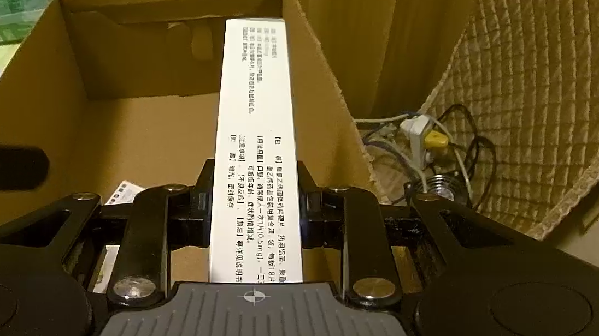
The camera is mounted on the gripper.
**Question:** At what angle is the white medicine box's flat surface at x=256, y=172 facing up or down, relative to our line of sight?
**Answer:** 31° up.

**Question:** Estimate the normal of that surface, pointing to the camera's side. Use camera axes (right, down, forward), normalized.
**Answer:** [0.12, -0.52, -0.84]

